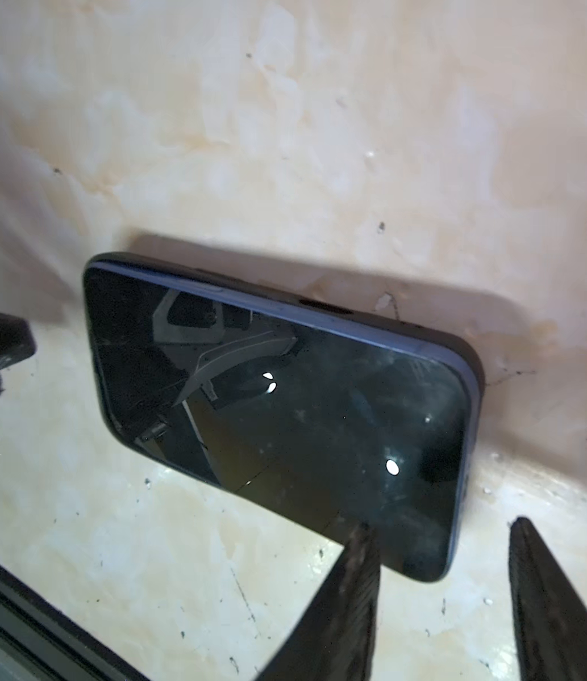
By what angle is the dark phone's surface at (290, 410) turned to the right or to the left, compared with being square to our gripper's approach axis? 19 deg left.
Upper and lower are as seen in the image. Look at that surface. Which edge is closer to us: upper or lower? Upper.
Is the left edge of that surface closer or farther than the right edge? Farther.
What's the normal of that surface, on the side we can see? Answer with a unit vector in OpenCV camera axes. x=-0.61, y=0.29, z=-0.74
